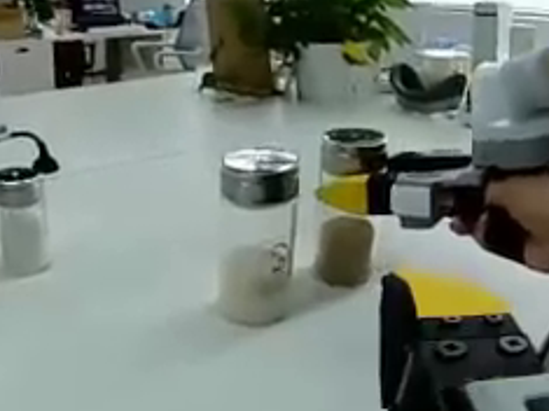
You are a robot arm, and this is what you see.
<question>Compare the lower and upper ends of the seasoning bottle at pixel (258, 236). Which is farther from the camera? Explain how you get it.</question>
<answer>Ends: lower (252, 324); upper (262, 148)
Axis, upper to lower (right, down, forward): (-0.03, 0.93, 0.37)
Result: the lower end</answer>
